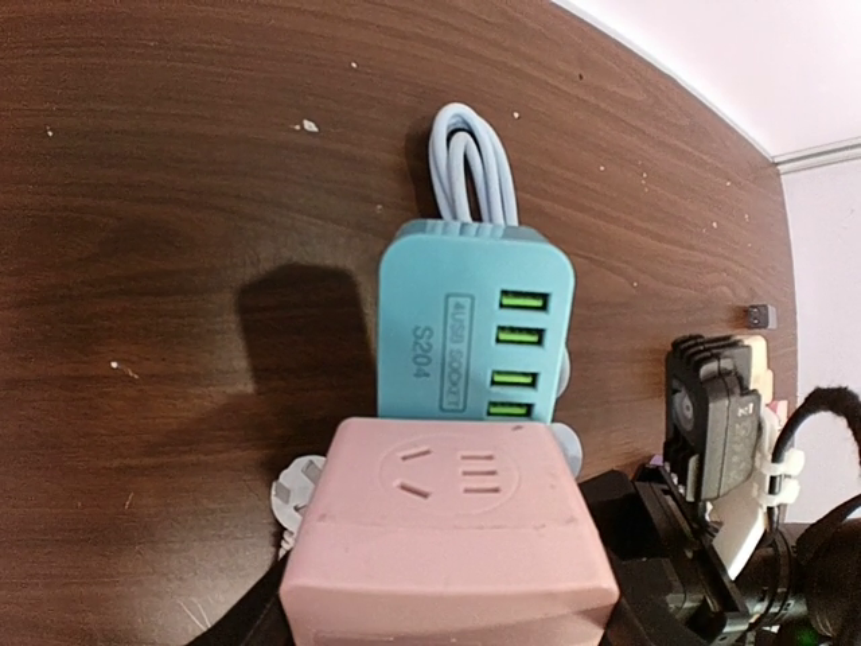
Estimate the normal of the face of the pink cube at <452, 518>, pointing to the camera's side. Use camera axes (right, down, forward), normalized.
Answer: [0.03, -0.95, -0.30]
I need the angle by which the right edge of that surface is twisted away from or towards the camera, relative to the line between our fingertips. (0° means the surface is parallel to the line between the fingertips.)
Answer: Away by 2°
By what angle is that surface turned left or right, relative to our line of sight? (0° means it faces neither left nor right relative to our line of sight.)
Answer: Right by 4°
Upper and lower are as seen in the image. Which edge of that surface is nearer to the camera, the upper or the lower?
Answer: Lower
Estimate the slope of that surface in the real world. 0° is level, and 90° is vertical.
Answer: 71°
